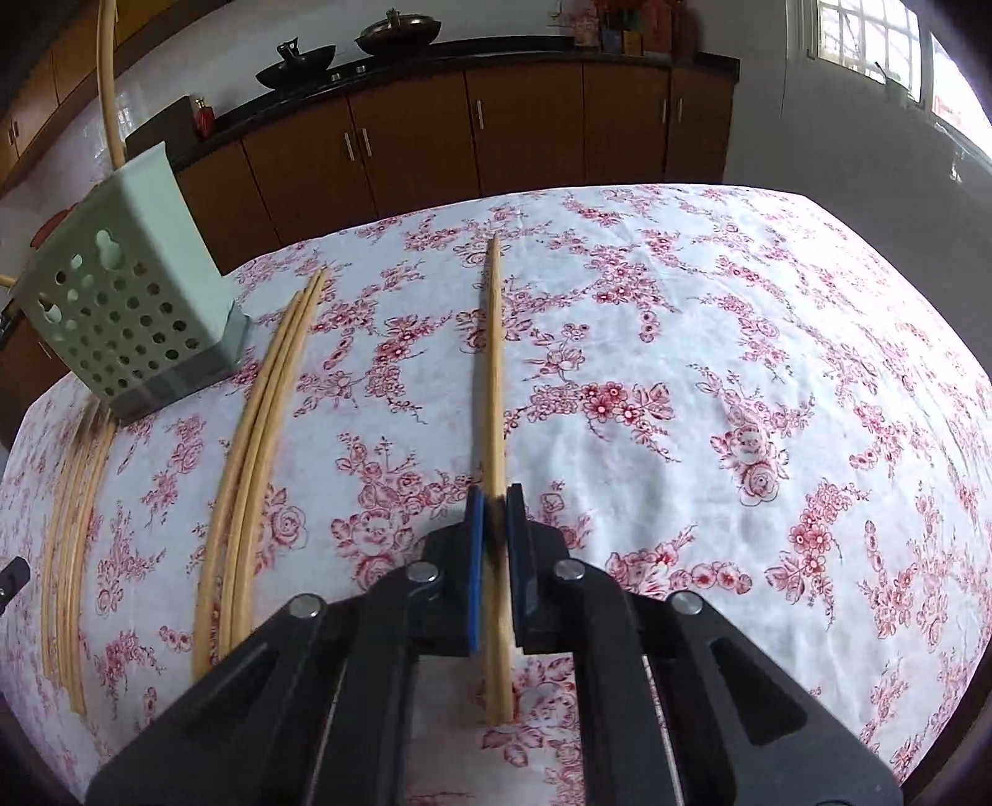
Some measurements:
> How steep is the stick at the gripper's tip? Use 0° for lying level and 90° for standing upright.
0°
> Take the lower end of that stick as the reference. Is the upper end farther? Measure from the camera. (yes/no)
yes
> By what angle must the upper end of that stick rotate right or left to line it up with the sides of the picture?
turn it 1° right
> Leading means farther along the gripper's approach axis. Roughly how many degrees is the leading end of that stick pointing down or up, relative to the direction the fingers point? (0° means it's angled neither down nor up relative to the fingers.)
38° up
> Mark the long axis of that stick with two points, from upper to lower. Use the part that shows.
(493,237) and (498,725)
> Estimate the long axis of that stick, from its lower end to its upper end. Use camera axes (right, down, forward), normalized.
(-0.01, -0.79, 0.61)
